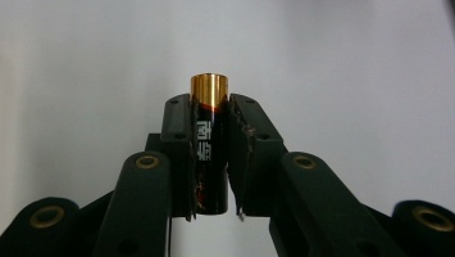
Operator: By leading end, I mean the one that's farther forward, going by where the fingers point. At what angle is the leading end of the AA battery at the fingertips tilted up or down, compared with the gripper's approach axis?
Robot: 61° up
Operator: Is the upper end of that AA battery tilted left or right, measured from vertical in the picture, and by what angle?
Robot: 0°
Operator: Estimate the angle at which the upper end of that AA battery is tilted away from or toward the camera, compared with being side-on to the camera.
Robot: 5° away
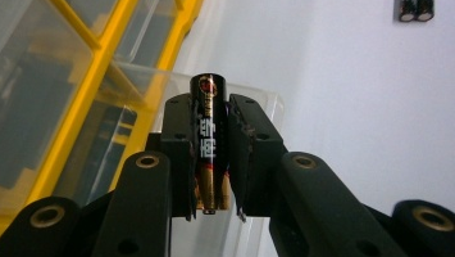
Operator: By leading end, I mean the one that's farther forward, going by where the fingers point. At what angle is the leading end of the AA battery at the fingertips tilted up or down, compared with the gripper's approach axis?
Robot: 51° up
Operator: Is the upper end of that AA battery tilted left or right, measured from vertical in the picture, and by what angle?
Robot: 2° left
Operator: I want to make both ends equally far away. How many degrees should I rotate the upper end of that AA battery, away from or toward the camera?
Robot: turn it 16° toward the camera
